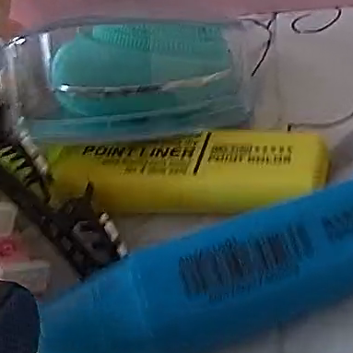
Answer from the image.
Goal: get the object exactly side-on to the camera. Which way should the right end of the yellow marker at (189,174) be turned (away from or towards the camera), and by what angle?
Turn it away from the camera by 21°

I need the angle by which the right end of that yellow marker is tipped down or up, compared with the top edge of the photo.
Up by 2°

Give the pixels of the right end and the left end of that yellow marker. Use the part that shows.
(329,169) and (49,177)

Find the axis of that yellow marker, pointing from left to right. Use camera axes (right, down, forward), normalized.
x=0.93, y=-0.03, z=-0.36

